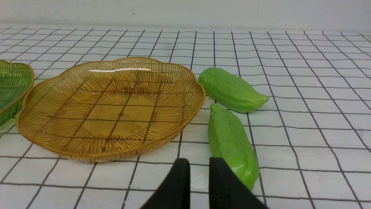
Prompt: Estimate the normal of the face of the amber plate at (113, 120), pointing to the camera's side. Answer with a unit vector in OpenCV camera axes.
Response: [-0.01, -0.83, -0.56]

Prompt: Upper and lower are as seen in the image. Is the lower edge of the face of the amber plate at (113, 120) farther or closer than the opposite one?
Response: Closer

